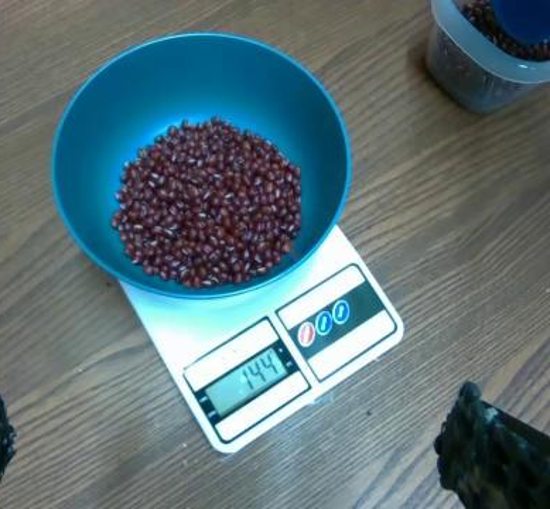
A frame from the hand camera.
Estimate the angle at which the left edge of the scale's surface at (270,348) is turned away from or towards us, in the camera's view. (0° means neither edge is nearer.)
8° towards
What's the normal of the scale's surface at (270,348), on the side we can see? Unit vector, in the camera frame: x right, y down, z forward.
(0.14, -0.24, -0.96)
